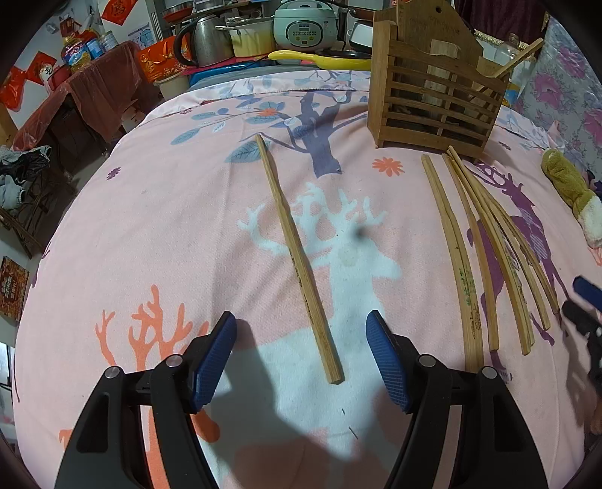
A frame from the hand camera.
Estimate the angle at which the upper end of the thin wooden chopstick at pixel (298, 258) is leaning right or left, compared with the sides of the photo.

Left by 18°.

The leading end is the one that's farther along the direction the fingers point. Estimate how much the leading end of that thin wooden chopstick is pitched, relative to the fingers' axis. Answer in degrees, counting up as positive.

44

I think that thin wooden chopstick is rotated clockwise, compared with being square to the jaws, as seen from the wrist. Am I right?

No.

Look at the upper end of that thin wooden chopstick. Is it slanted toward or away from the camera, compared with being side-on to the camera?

Away from the camera.

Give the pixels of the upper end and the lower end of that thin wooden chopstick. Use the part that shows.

(258, 133) and (338, 383)

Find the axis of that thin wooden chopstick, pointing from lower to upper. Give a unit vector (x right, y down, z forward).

(-0.27, -0.80, 0.54)

